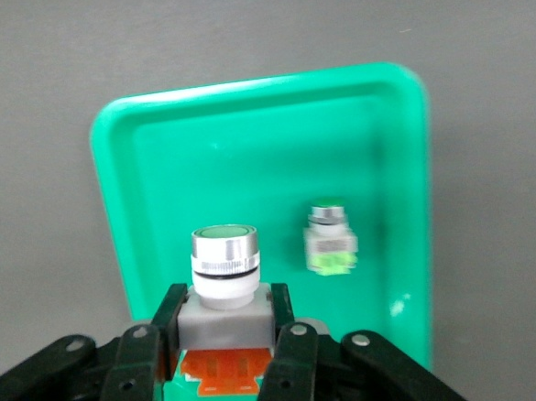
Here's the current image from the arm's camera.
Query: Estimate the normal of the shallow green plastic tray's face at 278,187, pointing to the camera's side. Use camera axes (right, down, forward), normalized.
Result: [0.04, 0.29, -0.96]
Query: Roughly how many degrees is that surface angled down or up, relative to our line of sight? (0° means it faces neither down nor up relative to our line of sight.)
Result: 15 deg down.
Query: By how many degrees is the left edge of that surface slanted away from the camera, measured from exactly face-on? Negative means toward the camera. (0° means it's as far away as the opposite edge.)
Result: -4
